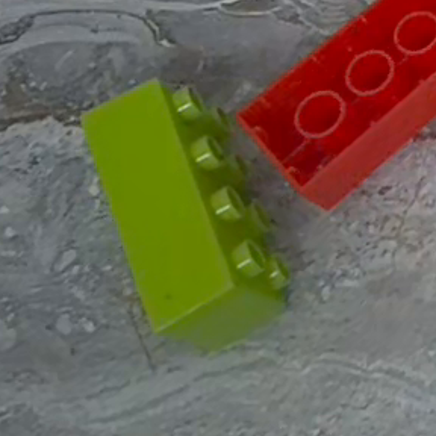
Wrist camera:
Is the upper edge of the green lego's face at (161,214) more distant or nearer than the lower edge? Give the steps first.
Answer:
Normal (right, down, forward): [-0.46, -0.25, -0.85]
Result: More distant.
